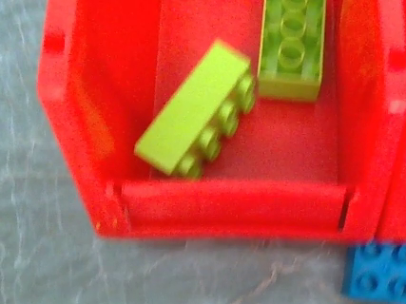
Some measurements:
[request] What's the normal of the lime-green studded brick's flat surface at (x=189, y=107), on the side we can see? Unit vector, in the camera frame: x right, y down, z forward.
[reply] x=-0.12, y=-0.36, z=-0.93
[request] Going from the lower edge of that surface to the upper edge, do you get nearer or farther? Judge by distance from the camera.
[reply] farther
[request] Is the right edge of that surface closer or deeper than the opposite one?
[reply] closer
